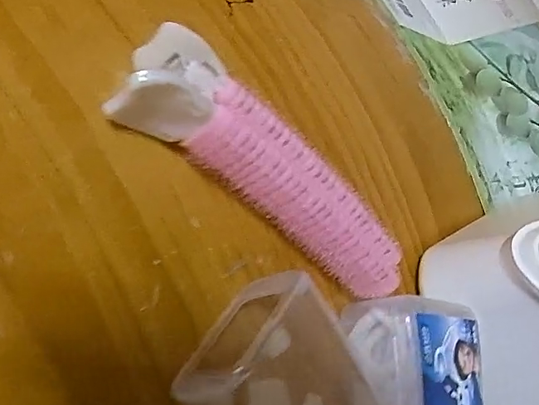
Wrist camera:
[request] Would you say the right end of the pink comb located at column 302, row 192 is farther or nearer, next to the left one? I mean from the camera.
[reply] Farther.
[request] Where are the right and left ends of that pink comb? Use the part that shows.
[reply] column 392, row 293 and column 200, row 104
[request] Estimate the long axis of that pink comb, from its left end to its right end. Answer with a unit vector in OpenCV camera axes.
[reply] x=0.67, y=0.62, z=0.40
